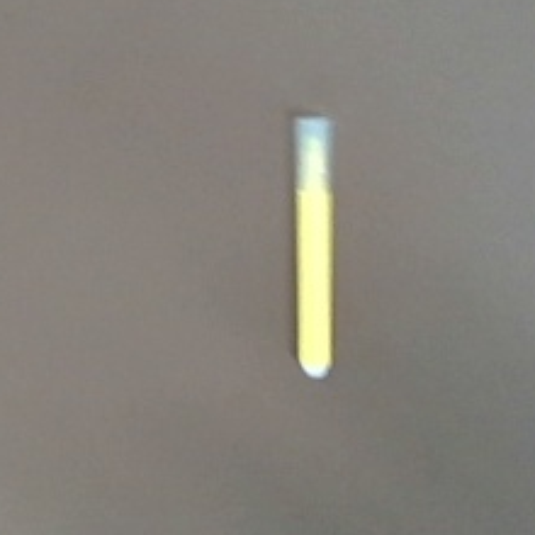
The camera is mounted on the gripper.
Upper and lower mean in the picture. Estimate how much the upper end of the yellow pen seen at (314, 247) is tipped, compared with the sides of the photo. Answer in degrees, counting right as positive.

-1

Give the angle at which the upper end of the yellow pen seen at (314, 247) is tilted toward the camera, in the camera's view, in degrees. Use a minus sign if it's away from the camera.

18

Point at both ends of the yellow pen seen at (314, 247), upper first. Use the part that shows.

(310, 117) and (316, 378)

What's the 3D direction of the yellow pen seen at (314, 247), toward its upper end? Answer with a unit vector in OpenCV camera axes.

[-0.03, -0.94, -0.33]

